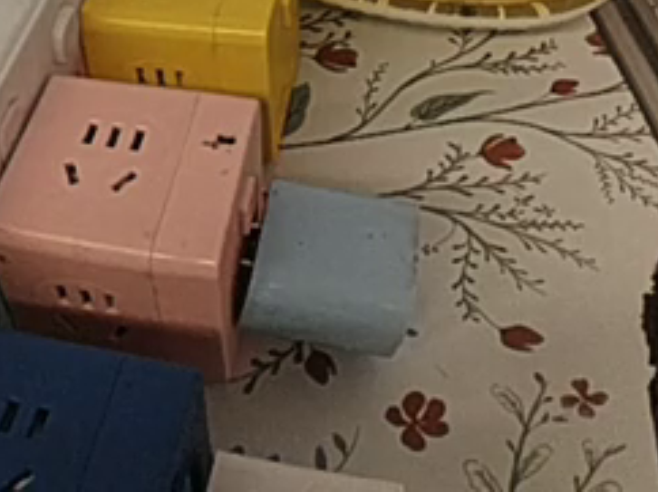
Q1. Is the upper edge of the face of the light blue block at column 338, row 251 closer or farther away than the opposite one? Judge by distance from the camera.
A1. Farther away.

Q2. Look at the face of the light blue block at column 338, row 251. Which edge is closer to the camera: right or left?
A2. Left.

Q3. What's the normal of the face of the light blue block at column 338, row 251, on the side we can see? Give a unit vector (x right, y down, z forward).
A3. (0.19, -0.54, -0.82)

